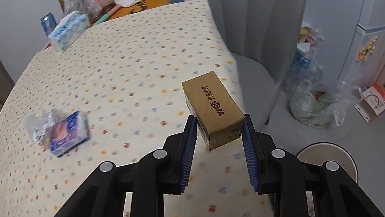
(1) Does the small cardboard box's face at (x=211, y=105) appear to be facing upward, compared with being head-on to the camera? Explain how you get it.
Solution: Normal (right, down, forward): [-0.15, -0.49, -0.86]
Result: Yes.
